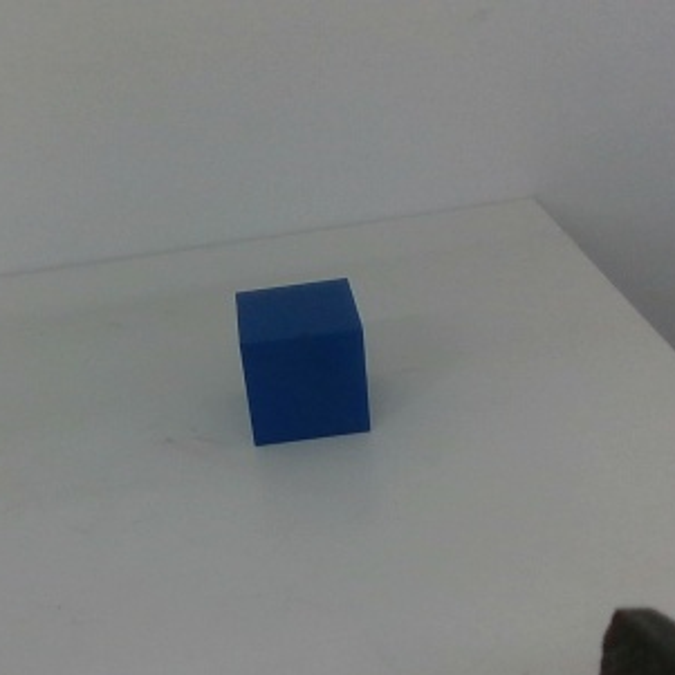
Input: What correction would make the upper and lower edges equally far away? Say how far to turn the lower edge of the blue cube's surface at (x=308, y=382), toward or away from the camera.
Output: turn it toward the camera by 35 degrees
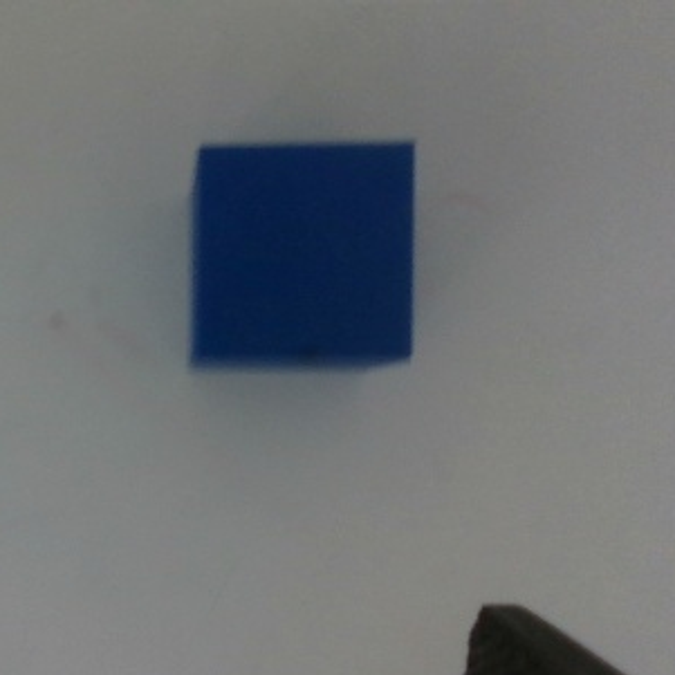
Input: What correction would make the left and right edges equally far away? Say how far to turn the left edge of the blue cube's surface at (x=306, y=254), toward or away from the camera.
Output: turn it away from the camera by 7 degrees
